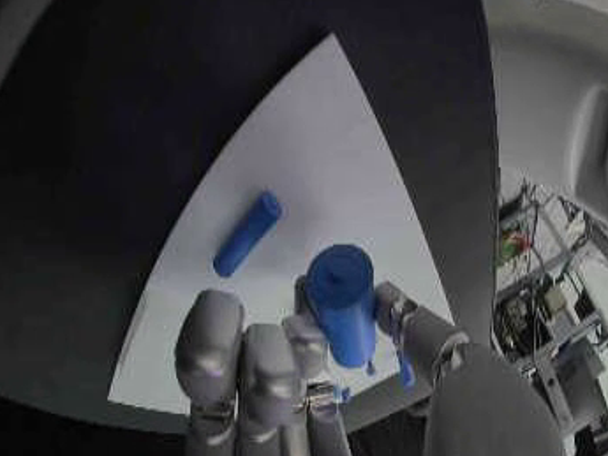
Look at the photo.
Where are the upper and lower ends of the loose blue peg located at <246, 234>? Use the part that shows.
<276, 198> and <217, 272>
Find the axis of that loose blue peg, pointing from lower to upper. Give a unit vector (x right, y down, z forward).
[0.74, -0.58, -0.35]
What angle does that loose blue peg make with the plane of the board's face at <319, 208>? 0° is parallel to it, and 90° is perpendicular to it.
1 deg
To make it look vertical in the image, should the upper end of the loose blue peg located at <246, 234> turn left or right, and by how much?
turn it 39 deg left
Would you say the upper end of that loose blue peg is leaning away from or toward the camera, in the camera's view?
toward
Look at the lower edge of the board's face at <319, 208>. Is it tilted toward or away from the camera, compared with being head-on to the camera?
away
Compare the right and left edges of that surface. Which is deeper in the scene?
right
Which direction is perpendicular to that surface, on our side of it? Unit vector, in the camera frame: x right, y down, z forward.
[0.12, 0.64, -0.76]
